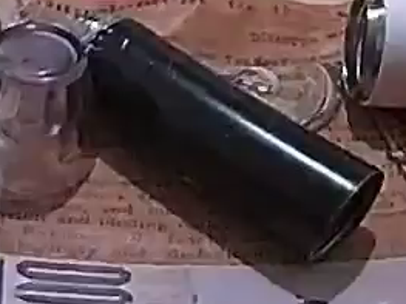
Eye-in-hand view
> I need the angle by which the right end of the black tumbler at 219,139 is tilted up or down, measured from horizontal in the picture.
37 degrees down
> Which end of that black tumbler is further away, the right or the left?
Left
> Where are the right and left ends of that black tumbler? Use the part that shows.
351,233 and 90,39
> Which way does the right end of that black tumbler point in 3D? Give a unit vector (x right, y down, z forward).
[0.72, 0.59, -0.37]
